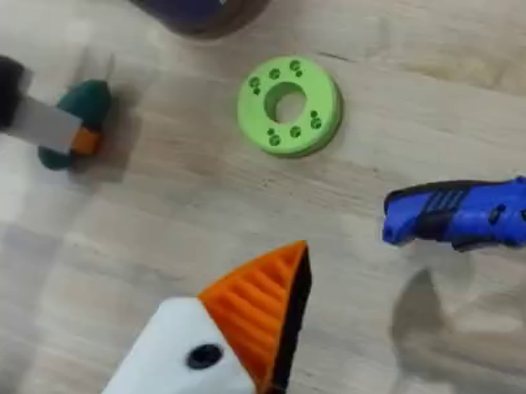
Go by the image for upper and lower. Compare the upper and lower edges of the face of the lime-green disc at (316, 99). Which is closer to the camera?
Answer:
lower
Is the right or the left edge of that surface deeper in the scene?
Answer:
left
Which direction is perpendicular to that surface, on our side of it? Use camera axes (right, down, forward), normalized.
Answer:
x=-0.41, y=-0.20, z=-0.89
